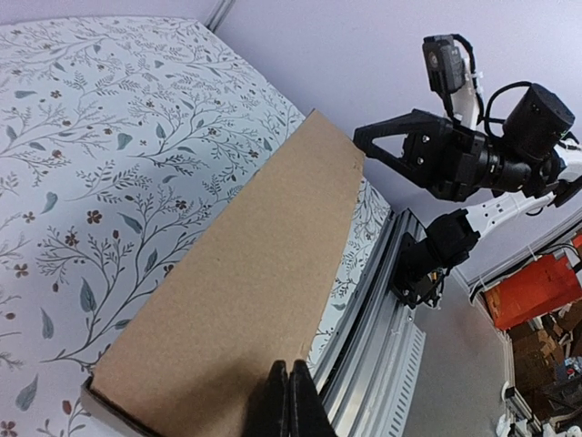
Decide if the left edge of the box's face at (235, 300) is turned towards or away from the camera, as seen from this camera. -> towards
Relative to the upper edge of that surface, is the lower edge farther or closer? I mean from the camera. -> closer
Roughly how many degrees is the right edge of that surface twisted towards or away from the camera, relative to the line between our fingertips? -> 32 deg away
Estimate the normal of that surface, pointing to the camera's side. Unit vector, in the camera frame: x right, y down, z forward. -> x=0.53, y=-0.58, z=-0.61
